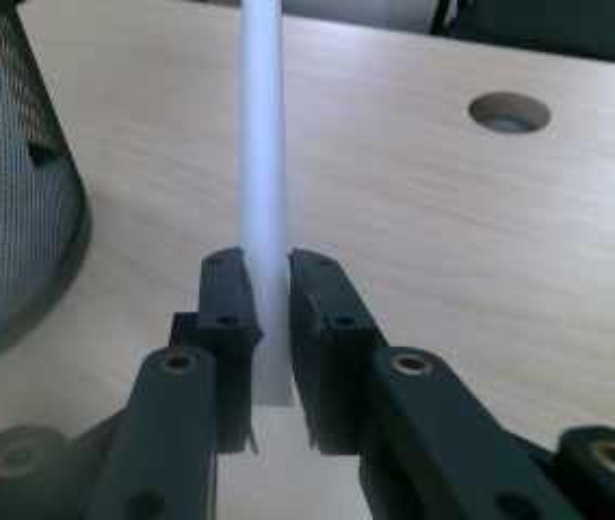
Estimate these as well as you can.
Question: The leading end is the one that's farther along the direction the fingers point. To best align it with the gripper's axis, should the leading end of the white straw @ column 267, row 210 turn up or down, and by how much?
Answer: turn it down by 56°

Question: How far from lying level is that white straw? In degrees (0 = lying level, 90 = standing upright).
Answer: 23°

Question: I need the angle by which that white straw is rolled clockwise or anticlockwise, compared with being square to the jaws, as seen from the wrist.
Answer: anticlockwise by 1°

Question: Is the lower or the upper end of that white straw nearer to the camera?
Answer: lower

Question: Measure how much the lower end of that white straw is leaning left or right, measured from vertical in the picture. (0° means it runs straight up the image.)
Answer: right by 3°

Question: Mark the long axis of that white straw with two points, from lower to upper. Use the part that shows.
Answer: column 276, row 404 and column 257, row 0

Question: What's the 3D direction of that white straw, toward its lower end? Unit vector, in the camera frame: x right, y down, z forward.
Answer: x=0.07, y=0.96, z=-0.27

